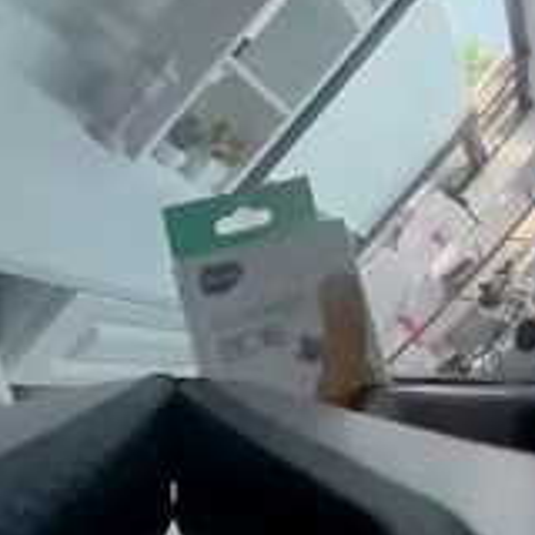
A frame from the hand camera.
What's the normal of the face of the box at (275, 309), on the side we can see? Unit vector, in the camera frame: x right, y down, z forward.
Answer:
[0.21, 0.03, -0.98]
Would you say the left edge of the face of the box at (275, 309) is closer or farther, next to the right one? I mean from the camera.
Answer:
Closer.
